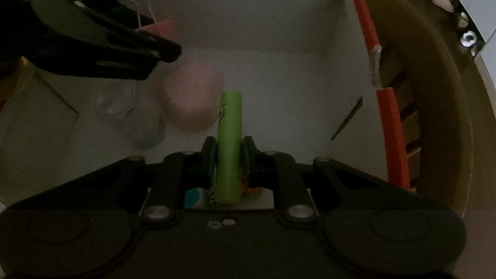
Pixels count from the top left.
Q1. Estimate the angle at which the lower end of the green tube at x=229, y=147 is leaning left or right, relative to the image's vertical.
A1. Left by 1°

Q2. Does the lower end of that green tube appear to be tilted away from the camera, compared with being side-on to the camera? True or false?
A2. False

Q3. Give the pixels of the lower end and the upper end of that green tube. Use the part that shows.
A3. x=228, y=203 and x=230, y=91

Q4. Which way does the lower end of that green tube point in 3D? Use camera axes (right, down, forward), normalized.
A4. x=0.02, y=0.92, z=-0.40

